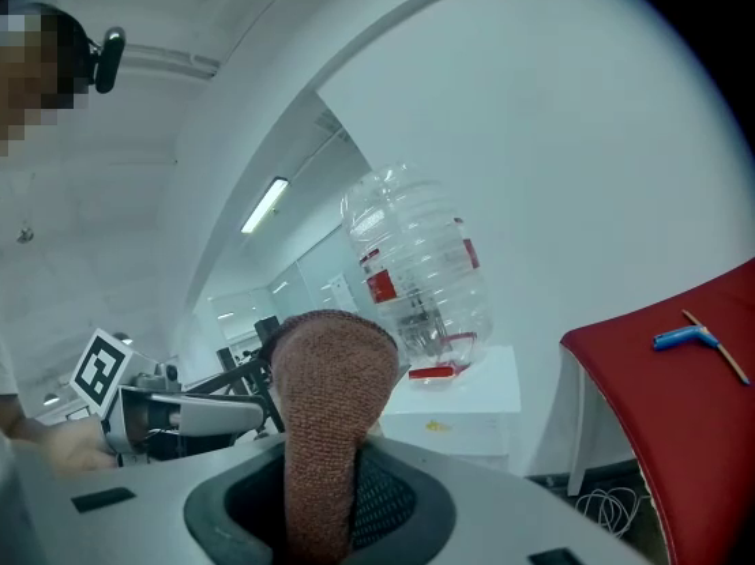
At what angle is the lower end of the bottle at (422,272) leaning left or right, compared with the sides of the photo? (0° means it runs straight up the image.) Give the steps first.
Ends: lower (456,376); upper (373,171)
Result: Right by 22°.

